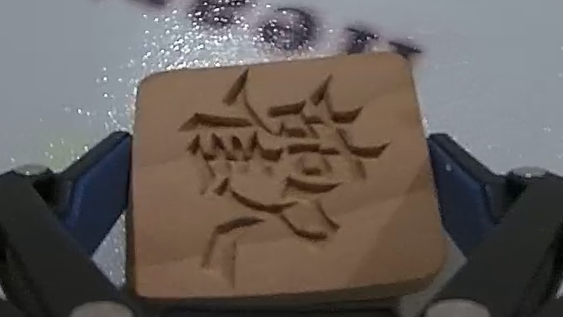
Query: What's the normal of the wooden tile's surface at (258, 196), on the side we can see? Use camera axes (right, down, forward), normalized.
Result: [-0.03, -0.42, -0.91]
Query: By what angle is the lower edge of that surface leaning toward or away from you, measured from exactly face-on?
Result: toward by 21°
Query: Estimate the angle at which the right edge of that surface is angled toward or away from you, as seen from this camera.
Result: toward by 4°
